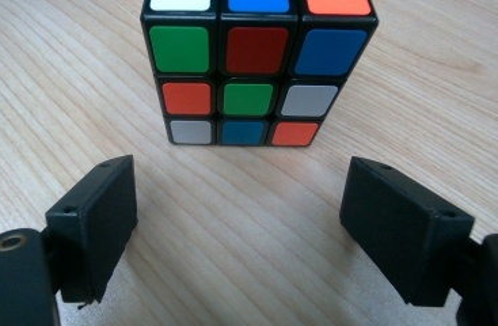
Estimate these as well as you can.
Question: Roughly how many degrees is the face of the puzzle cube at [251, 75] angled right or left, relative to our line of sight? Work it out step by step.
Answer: Normal (right, down, forward): x=0.04, y=0.87, z=-0.49
Result: right by 5°

